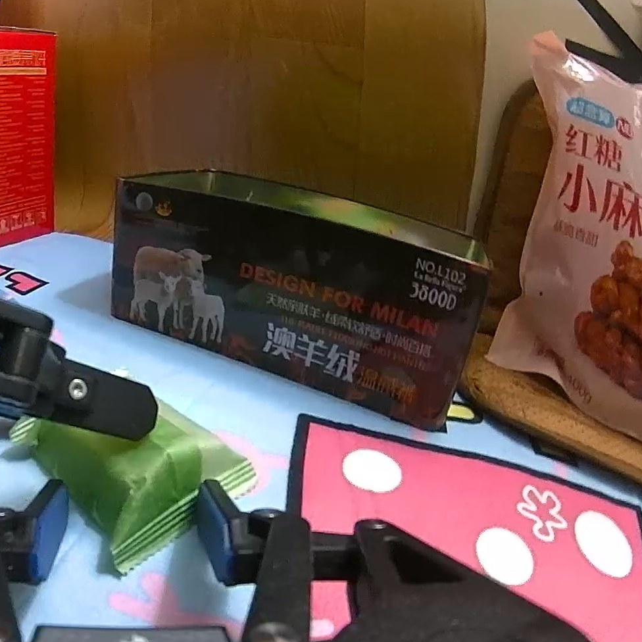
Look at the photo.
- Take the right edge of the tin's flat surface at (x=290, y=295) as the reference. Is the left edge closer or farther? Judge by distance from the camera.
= farther
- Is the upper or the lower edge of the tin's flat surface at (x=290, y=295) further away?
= the lower edge
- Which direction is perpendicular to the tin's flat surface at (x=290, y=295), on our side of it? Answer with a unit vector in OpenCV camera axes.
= [-0.25, 0.29, -0.92]
